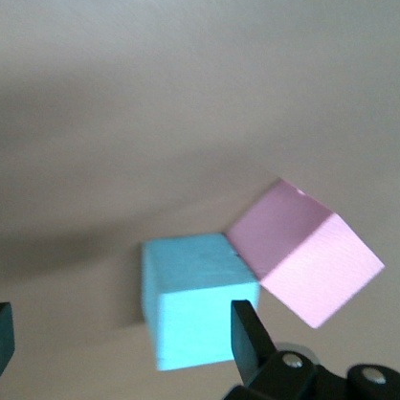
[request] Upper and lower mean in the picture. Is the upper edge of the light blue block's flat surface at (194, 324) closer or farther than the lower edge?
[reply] closer
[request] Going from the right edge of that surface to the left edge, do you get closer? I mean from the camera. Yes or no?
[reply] yes
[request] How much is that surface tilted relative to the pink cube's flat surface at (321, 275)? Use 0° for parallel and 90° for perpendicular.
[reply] 1°
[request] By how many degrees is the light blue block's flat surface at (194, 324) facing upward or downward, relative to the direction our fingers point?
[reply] downward by 12°
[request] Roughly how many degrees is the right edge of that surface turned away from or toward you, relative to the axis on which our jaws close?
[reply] away from me by 8°
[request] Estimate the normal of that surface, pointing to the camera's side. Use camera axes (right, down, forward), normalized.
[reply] x=0.28, y=0.39, z=-0.88
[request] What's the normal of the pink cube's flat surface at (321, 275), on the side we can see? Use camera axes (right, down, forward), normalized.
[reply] x=0.26, y=0.39, z=-0.88
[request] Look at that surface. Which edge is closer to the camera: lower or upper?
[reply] the upper edge
